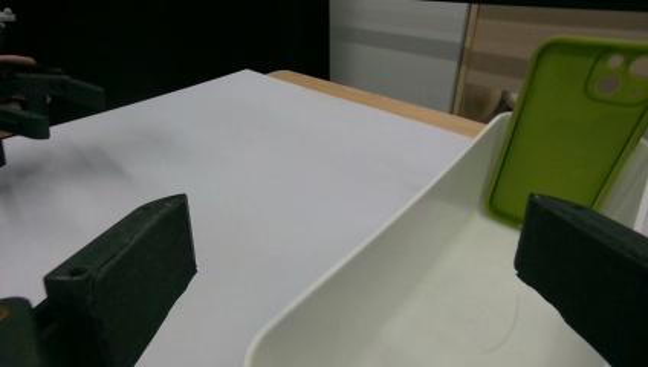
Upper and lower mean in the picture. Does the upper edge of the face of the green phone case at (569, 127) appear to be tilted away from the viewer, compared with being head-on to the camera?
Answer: nope
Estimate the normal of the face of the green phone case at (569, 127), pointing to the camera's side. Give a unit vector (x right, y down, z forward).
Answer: [-0.62, 0.39, -0.68]
